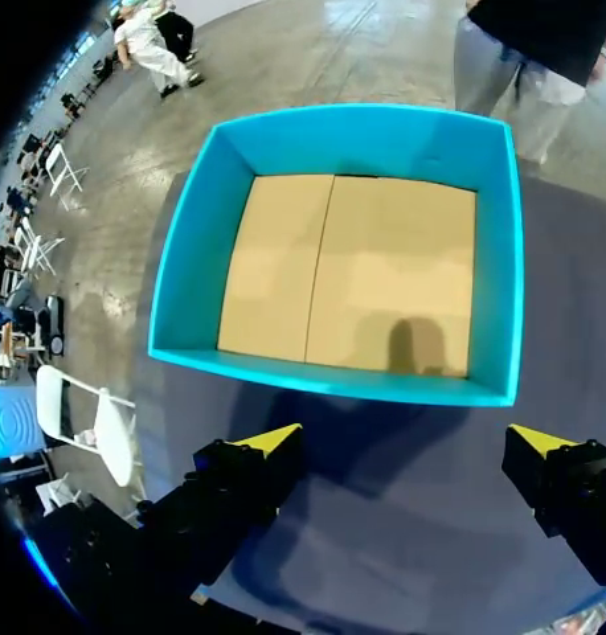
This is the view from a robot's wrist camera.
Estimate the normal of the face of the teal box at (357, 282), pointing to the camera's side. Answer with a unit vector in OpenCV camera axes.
(-0.32, -0.10, -0.94)

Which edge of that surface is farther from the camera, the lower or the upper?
upper

